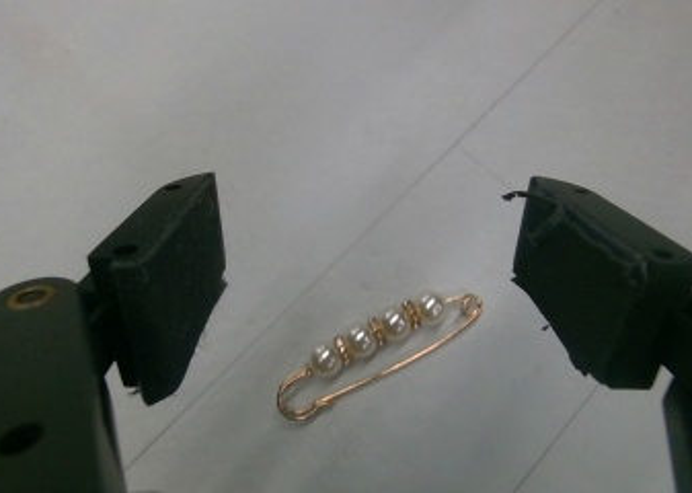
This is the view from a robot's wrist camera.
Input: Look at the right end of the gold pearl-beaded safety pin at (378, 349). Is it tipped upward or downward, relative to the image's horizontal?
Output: upward
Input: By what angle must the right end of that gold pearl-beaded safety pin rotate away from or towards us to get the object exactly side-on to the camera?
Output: turn it towards us by 6 degrees
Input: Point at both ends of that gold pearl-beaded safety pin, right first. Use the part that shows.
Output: (479, 297) and (275, 401)
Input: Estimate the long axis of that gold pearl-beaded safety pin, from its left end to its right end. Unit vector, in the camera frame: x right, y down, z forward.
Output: (0.90, -0.43, 0.13)
